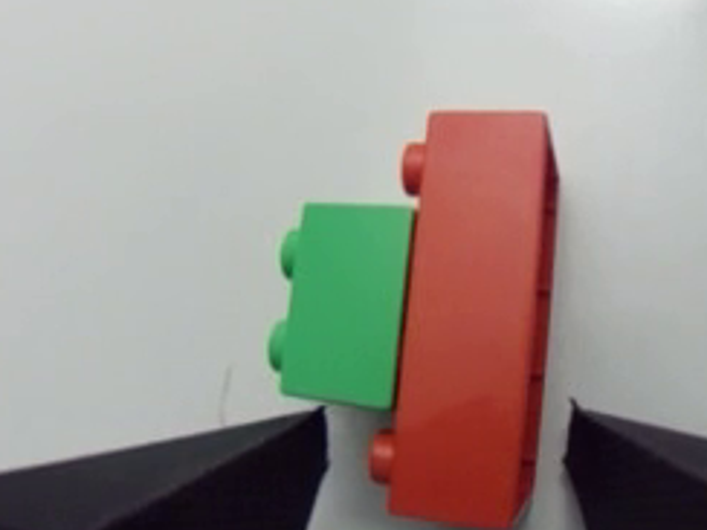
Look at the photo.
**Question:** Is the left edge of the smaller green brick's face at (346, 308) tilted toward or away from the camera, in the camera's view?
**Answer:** away from the camera

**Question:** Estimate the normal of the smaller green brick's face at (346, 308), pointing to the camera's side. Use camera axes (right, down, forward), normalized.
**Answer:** [-0.37, -0.16, -0.92]

